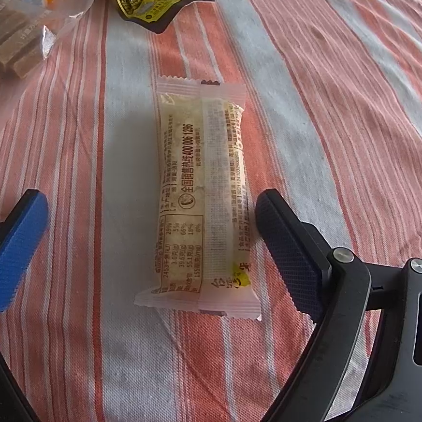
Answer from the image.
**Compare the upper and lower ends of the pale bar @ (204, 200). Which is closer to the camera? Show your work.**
Ends: upper (199, 74); lower (201, 324)
Axis, lower to upper (right, down, forward): x=-0.02, y=-0.95, z=0.30
Result: the lower end

